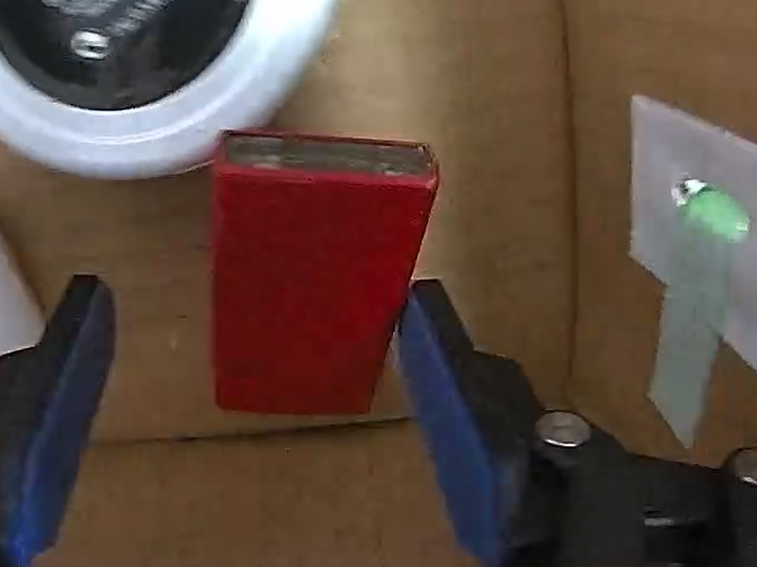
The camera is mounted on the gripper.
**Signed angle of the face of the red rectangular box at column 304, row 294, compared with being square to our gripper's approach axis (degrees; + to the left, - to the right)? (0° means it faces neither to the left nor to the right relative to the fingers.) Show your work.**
Normal (right, down, forward): [0.08, 0.69, -0.72]
Fingers: [-0.17, -0.48, 0.86]
Result: 4

